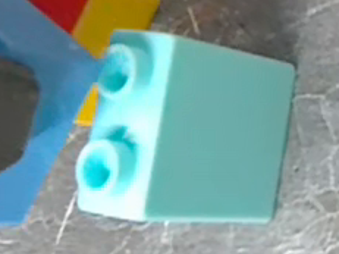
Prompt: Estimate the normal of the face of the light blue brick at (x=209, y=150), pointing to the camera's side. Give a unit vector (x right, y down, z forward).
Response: x=0.69, y=0.15, z=-0.71

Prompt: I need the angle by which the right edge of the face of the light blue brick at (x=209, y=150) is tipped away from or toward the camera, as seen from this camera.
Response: 47 degrees away from the camera

